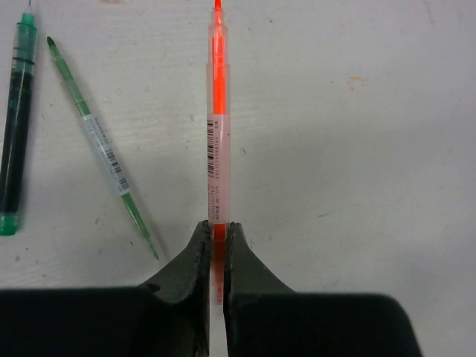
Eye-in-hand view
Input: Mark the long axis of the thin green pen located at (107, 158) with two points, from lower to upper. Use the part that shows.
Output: (157, 259) and (48, 37)
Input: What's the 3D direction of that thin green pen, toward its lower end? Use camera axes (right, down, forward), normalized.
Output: x=0.36, y=0.91, z=0.20
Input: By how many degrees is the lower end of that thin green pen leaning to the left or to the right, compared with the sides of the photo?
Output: 26° right
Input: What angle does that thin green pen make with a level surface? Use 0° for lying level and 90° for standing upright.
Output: 1°
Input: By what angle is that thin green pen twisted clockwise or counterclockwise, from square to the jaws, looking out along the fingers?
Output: 26° CCW
